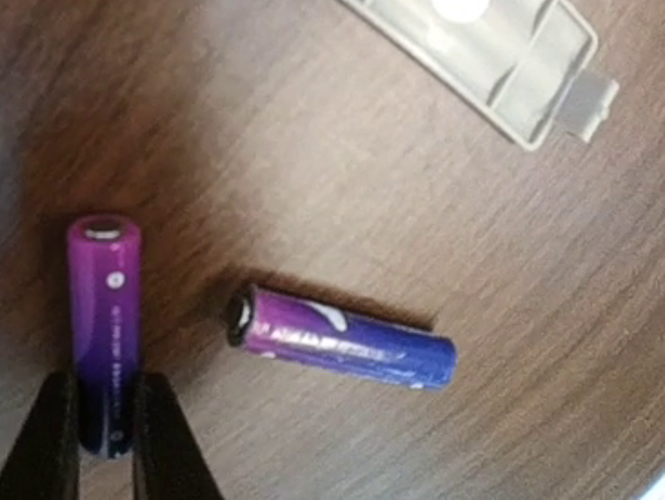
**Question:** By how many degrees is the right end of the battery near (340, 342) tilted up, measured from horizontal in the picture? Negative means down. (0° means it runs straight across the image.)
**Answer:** -14

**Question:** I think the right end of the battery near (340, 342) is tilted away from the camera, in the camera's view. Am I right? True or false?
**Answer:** True

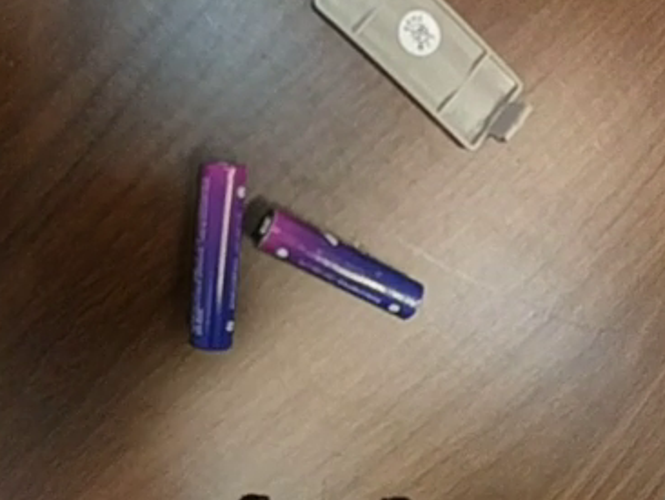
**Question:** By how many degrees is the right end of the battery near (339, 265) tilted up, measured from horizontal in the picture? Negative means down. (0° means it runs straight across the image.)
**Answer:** -27

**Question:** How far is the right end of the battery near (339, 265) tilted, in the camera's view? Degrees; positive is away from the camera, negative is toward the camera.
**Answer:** 18

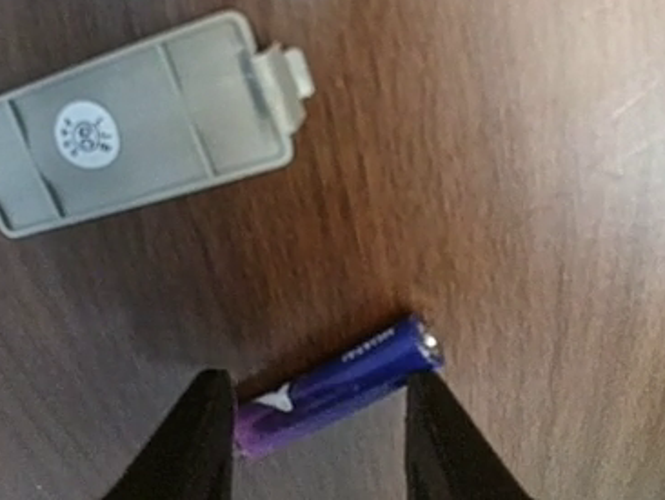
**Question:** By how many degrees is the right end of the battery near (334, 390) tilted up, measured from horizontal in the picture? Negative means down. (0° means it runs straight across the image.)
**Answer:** 27

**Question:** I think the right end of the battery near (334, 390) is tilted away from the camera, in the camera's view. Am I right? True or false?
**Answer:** False

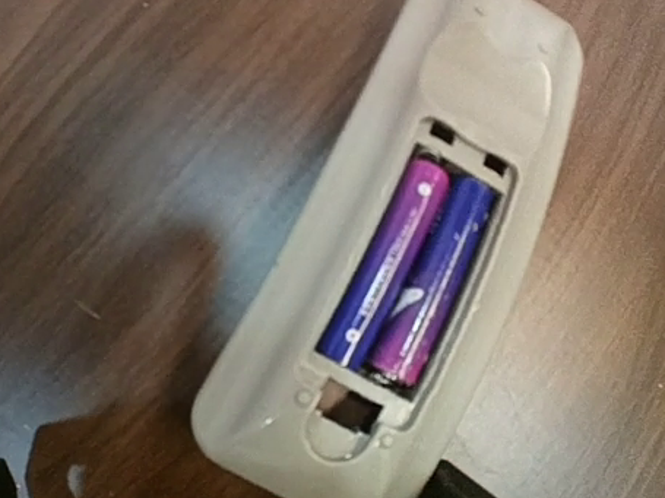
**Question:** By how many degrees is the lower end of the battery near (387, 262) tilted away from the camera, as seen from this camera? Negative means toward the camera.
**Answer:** -13

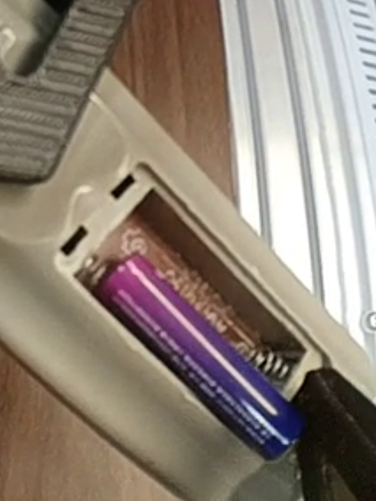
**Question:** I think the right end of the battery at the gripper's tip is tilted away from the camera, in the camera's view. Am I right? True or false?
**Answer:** True

